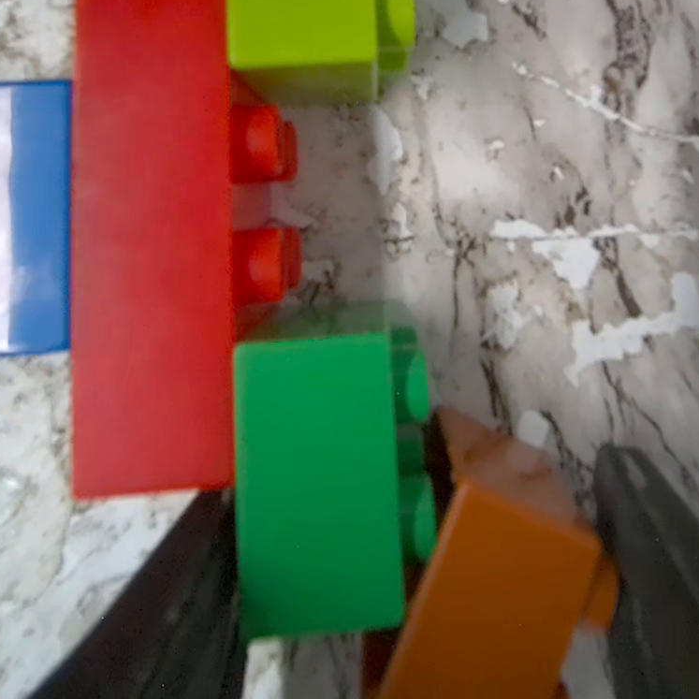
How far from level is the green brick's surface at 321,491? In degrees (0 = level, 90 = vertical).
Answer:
2 degrees
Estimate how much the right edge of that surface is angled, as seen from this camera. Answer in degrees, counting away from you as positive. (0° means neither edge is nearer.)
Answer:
-5
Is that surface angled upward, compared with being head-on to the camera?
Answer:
No
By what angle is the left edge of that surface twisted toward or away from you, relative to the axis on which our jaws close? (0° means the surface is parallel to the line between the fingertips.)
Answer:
3 degrees toward
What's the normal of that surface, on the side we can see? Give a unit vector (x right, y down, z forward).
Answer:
[-0.06, 0.21, -0.98]
